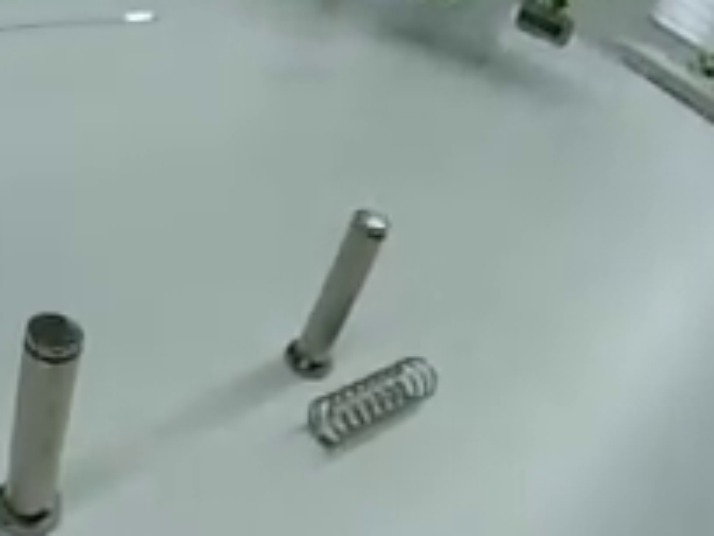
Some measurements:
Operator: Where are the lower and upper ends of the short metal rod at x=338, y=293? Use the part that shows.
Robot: x=300, y=373 and x=375, y=213
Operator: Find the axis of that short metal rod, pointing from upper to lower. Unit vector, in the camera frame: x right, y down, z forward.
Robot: (-0.38, 0.80, 0.47)
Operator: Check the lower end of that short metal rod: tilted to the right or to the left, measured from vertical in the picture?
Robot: Left.
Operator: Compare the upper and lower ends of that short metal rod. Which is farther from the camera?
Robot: Lower.
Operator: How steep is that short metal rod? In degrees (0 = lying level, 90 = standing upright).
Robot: 89 deg.
